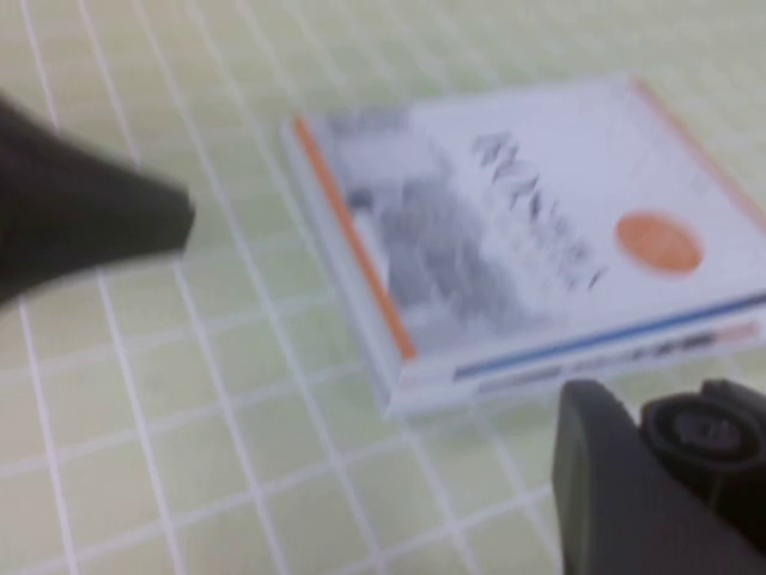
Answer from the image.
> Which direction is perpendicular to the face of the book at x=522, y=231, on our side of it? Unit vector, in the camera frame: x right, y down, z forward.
x=0.15, y=-0.65, z=-0.75
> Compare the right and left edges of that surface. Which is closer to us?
the left edge
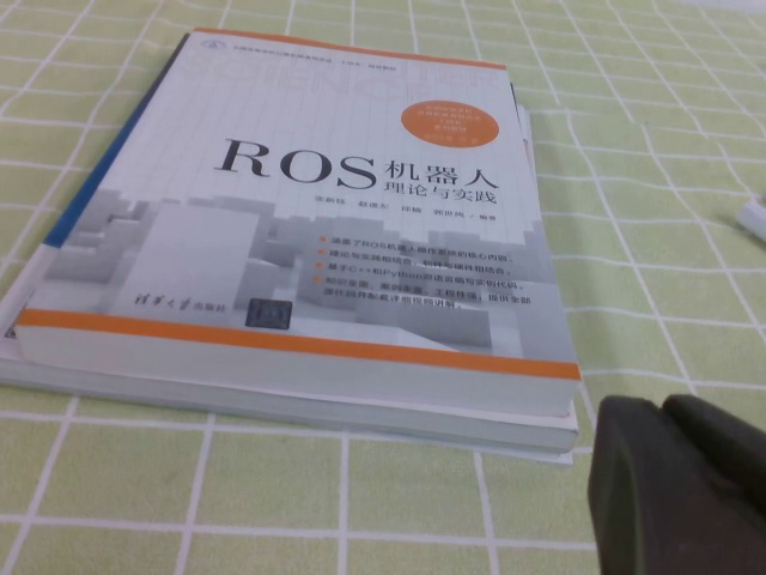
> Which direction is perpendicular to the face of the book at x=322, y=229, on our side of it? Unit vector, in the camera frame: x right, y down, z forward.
x=0.05, y=-0.76, z=-0.65
